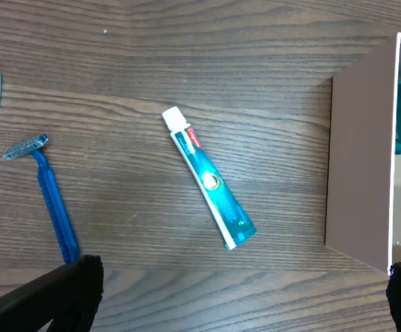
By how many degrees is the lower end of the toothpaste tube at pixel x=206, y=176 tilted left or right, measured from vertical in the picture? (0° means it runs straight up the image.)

right by 30 degrees

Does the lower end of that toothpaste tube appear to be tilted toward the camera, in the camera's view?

no

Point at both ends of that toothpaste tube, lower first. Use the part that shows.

x=244, y=241 and x=168, y=109

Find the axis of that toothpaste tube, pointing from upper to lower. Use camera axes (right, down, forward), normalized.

(0.49, 0.86, 0.11)

